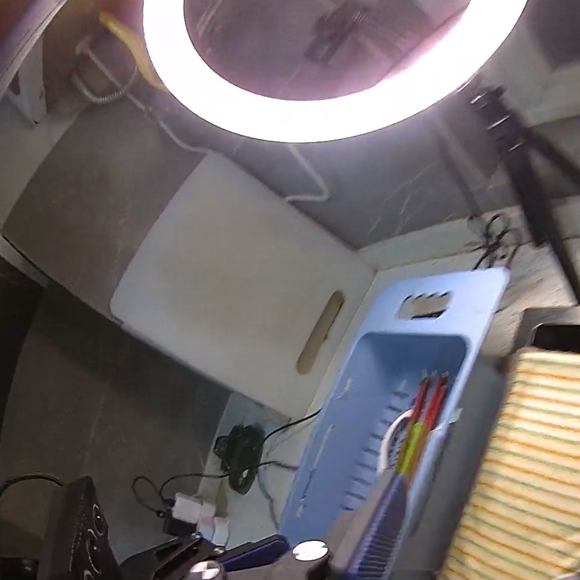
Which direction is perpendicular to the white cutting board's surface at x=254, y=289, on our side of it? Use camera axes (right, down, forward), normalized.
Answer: [0.26, -0.11, -0.96]
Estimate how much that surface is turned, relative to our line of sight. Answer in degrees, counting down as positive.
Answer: -7
